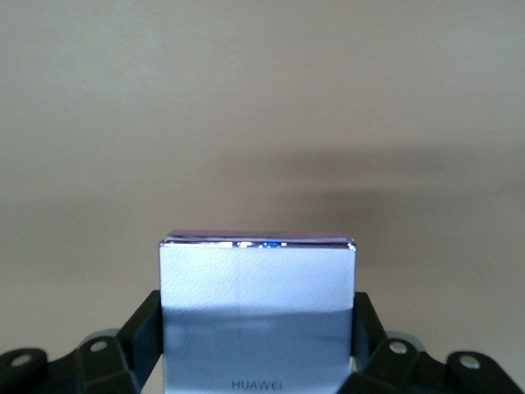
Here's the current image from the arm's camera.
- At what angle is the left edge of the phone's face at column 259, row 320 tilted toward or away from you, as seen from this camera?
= Away from me by 6 degrees
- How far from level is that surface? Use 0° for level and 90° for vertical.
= 10 degrees
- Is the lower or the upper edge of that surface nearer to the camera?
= The upper edge
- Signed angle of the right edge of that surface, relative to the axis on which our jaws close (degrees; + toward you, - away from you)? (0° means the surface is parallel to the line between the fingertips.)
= 2
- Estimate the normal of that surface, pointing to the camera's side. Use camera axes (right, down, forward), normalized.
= [-0.09, 0.14, -0.99]
